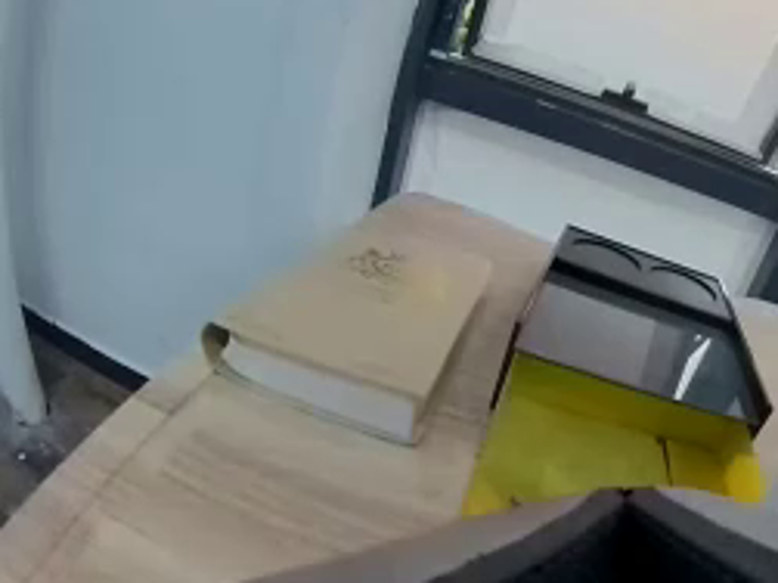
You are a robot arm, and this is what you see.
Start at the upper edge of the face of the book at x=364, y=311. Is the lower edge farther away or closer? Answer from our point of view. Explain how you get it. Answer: Normal (right, down, forward): x=0.11, y=-0.85, z=-0.51
Result: closer
